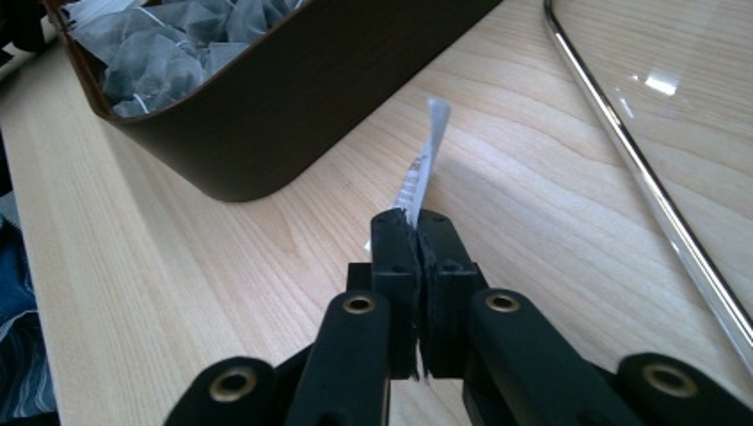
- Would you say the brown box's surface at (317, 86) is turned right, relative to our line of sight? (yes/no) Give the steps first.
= Normal (right, down, forward): x=0.60, y=0.59, z=-0.53
Result: Yes
